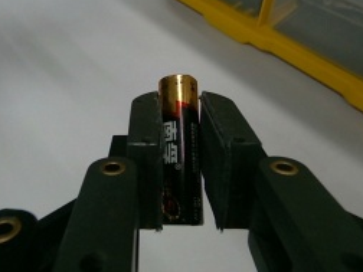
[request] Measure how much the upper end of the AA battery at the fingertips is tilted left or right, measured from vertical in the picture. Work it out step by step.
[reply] Ends: upper (x=177, y=75); lower (x=186, y=225)
Result: 4° left
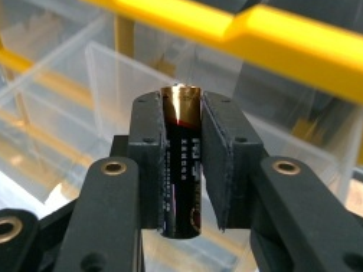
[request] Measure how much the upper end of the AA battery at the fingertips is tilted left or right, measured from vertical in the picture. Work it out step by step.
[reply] Ends: upper (x=184, y=85); lower (x=183, y=238)
Result: 0°
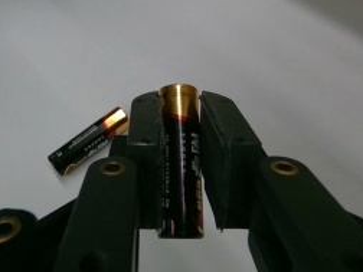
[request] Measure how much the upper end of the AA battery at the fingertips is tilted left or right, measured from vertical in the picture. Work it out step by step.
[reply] Ends: upper (x=181, y=84); lower (x=181, y=237)
Result: 0°
